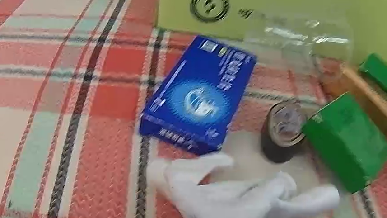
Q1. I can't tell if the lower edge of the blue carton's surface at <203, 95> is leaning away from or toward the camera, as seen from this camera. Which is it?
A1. Toward

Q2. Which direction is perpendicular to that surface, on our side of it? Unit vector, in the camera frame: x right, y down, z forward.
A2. (0.16, -0.68, -0.71)

